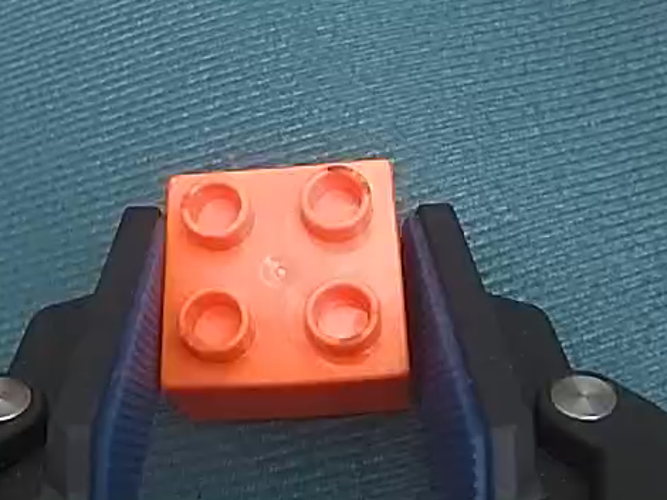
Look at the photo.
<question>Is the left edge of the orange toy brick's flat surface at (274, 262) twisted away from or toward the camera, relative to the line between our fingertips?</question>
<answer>Away</answer>
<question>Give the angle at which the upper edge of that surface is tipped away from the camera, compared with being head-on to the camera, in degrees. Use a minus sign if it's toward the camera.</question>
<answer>18</answer>
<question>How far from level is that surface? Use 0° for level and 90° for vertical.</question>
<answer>11 degrees</answer>
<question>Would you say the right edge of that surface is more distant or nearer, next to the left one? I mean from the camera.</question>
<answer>Nearer</answer>
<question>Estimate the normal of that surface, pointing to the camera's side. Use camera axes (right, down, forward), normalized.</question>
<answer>[-0.08, -0.32, -0.94]</answer>
